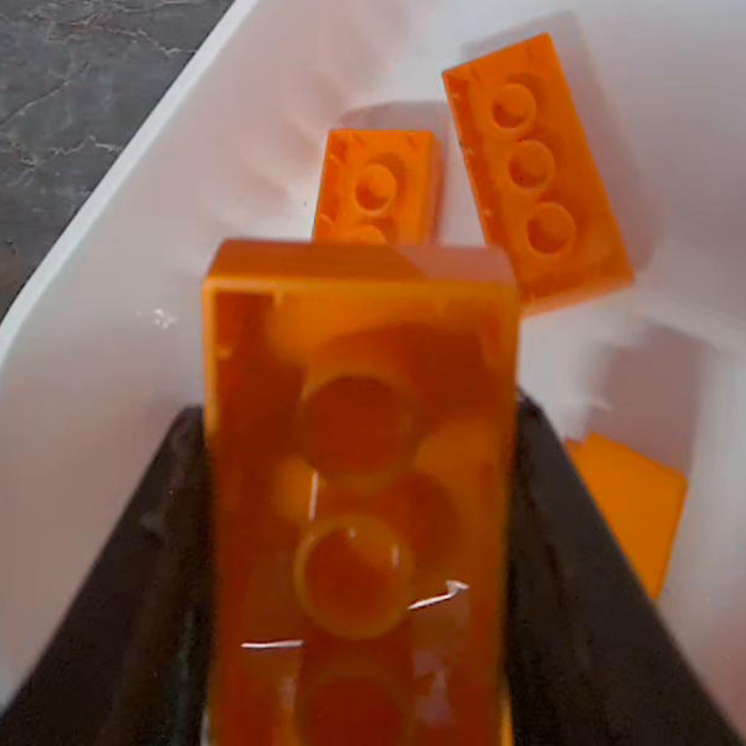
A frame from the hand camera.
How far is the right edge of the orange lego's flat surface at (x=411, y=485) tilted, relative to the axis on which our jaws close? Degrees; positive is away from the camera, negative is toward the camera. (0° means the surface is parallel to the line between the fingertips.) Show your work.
Normal (right, down, forward): (-0.02, 0.38, -0.93)
Line between the fingertips: (1.00, -0.01, 0.04)
Result: -4
